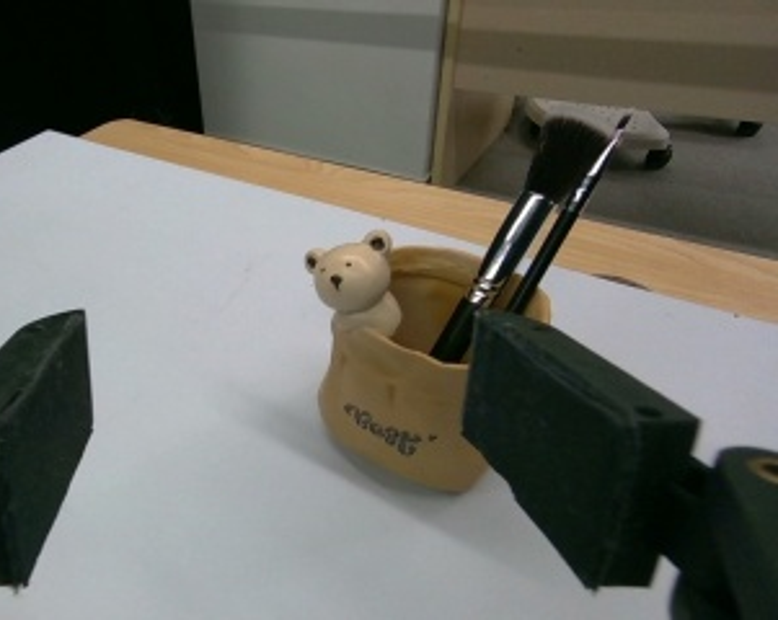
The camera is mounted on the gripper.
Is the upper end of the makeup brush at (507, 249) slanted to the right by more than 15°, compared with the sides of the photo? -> yes
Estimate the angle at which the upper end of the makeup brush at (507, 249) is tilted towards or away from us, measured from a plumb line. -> away by 34°
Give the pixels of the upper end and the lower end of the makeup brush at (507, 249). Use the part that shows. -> (586, 124) and (438, 359)
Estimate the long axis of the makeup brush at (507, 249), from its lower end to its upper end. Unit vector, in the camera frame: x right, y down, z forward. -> (0.49, -0.86, -0.15)
